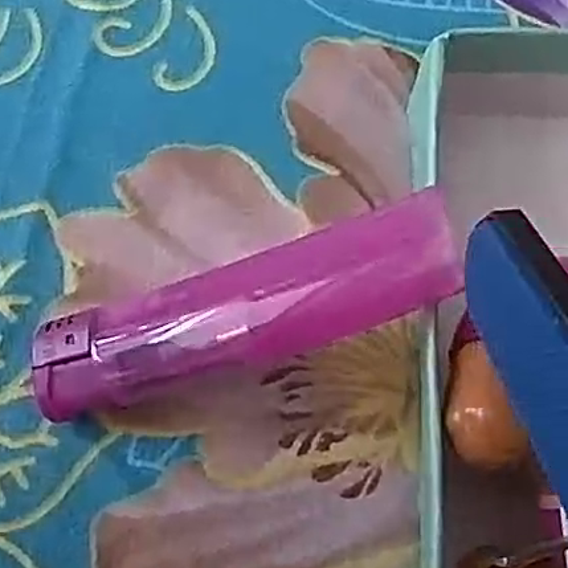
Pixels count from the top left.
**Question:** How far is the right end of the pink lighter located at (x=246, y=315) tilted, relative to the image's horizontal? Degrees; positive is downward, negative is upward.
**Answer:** -18

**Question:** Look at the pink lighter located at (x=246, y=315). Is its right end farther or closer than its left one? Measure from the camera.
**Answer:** Closer.

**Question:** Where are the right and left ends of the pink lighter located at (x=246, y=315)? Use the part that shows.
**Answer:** (x=460, y=238) and (x=26, y=377)

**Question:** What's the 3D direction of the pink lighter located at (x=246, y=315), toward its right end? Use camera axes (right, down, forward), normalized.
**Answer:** x=0.92, y=-0.32, z=-0.24

